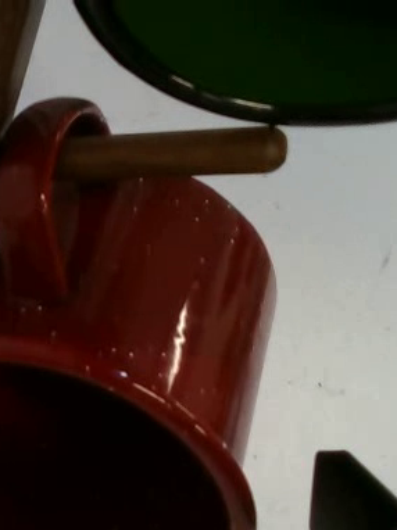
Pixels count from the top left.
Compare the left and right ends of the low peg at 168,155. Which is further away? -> Left
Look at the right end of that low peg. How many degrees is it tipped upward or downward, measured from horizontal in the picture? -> Up by 3 degrees
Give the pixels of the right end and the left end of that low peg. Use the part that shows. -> 286,148 and 58,161
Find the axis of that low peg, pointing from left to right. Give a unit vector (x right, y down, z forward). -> [0.95, 0.03, -0.31]
